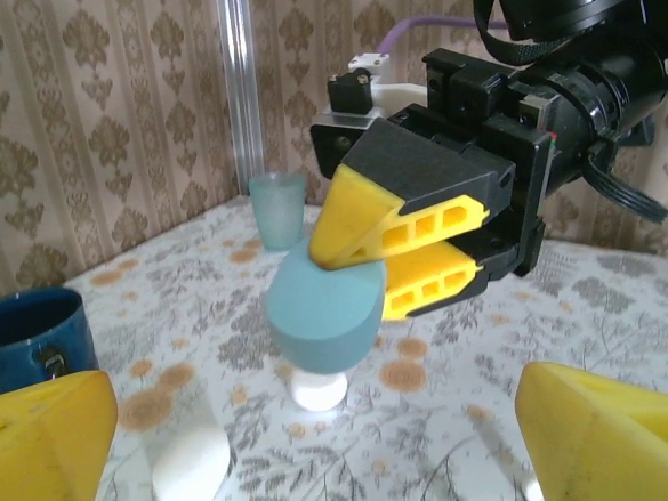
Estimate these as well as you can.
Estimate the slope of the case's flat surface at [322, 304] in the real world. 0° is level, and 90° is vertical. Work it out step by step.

Normal (right, down, forward): (-0.13, -0.72, -0.68)
Up: (-0.03, -0.90, -0.44)
Result: 18 degrees

